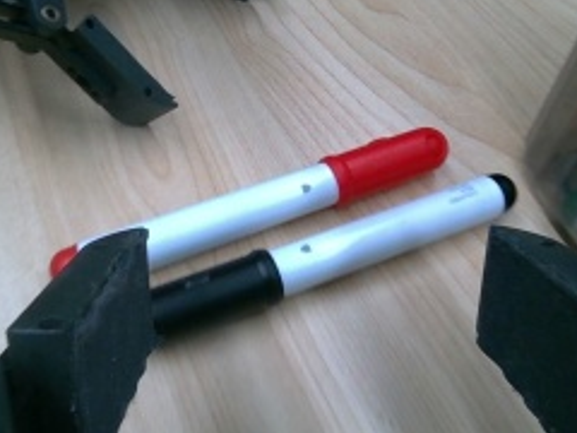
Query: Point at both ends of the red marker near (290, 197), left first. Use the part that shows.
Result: (138, 247) and (447, 145)
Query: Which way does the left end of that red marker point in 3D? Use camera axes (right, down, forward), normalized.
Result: x=-0.90, y=0.31, z=-0.31
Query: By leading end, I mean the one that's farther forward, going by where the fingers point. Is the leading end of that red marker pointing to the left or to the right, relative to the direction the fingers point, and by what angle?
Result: 69 degrees to the right
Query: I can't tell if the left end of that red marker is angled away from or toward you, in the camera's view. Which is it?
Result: toward me
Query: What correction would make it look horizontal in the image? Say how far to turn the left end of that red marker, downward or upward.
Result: turn it 18 degrees upward
